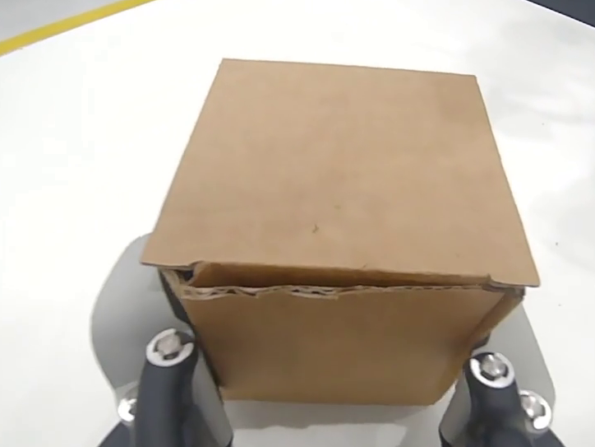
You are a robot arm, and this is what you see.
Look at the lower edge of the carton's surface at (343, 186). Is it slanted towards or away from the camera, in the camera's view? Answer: towards
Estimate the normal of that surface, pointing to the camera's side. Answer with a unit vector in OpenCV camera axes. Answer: [-0.04, -0.65, -0.76]
